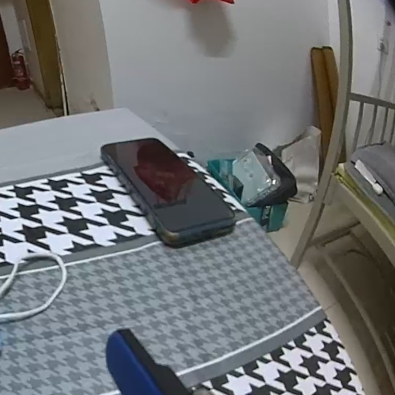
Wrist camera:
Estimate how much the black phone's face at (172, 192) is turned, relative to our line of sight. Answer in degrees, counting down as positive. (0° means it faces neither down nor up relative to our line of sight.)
-56
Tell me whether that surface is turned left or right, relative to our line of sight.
Right
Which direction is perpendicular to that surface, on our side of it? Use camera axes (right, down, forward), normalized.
(0.16, -0.82, -0.55)
